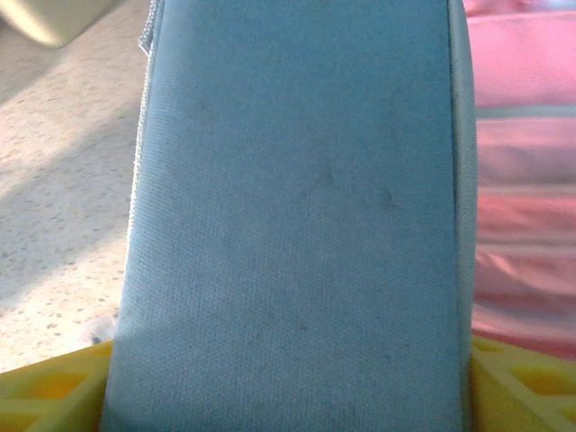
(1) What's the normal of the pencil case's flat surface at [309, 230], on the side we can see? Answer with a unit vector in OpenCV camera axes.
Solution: (0.05, -0.21, -0.98)
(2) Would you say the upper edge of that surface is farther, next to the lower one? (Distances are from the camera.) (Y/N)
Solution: Y
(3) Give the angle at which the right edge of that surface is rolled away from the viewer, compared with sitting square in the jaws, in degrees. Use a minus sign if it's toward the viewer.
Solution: 4
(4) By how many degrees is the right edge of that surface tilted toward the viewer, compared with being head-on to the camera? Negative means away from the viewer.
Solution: -6
